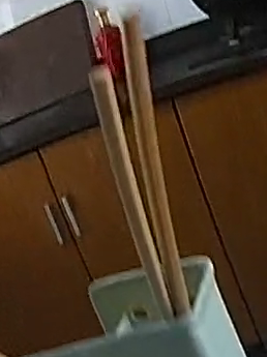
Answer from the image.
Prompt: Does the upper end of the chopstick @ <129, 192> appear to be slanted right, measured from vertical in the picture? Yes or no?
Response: no

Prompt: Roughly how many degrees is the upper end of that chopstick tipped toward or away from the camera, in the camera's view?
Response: toward by 41°

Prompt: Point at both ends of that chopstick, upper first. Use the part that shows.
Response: <98, 65> and <169, 318>

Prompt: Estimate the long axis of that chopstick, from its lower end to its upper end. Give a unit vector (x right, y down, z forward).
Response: (-0.22, -0.76, -0.62)

